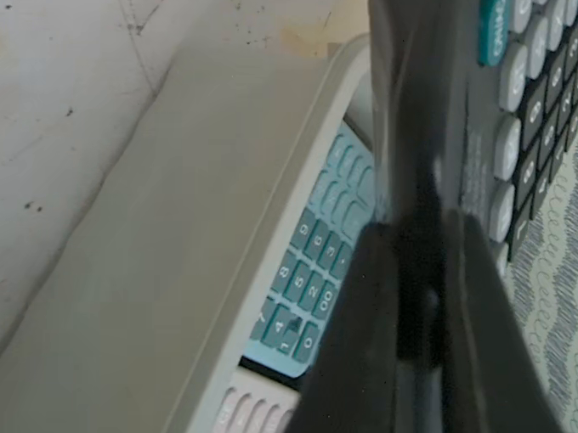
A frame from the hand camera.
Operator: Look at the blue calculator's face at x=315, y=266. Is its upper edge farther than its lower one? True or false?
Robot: False.
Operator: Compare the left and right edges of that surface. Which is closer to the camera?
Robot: Left.
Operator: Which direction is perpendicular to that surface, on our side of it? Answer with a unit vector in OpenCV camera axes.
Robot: x=0.73, y=0.31, z=-0.61
